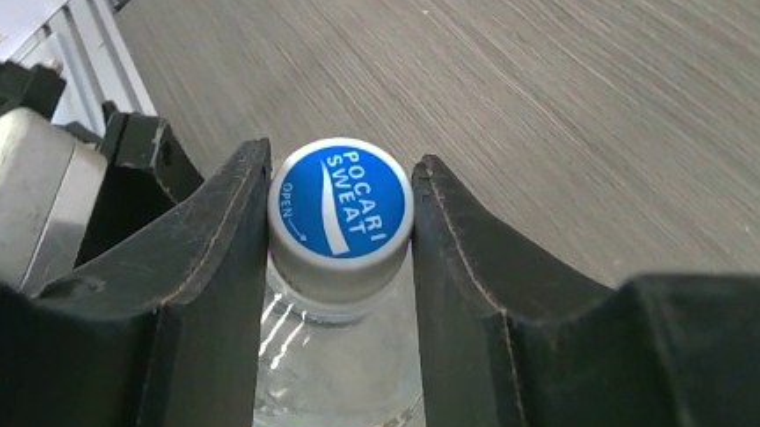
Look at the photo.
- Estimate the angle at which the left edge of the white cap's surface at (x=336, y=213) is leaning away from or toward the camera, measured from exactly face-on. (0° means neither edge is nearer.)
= 4 deg toward the camera
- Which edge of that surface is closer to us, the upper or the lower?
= The lower edge
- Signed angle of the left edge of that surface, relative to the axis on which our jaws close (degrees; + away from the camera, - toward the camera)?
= -4
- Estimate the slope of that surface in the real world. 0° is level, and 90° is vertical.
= 35 deg
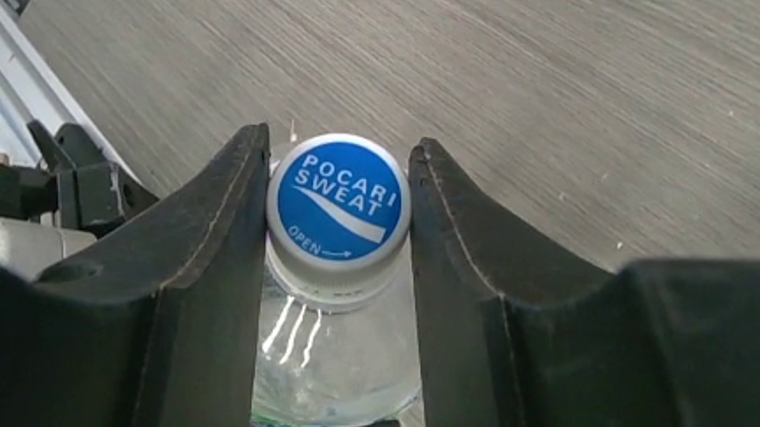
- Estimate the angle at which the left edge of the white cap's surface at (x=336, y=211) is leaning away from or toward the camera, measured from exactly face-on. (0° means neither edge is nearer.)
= 2 deg toward the camera
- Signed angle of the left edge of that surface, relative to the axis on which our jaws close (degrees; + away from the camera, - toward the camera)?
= -3
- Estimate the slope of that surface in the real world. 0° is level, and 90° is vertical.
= 36 deg
